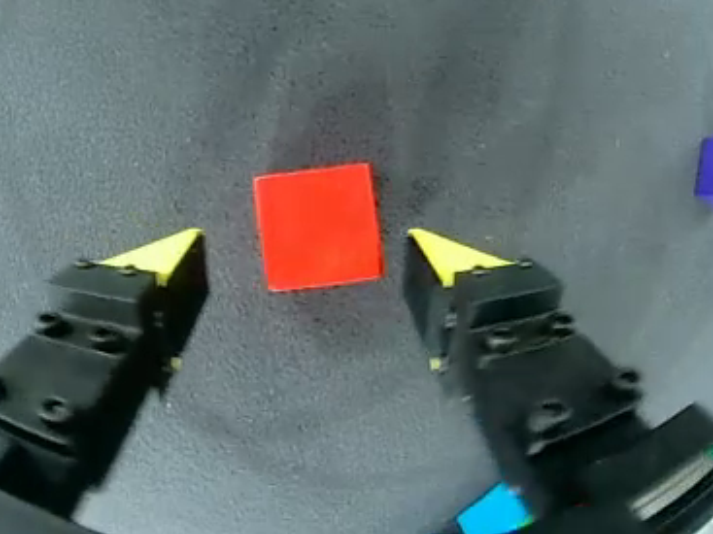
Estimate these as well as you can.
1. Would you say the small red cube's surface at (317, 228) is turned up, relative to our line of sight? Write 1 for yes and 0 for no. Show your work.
Normal (right, down, forward): x=0.11, y=0.25, z=-0.96
Result: 0
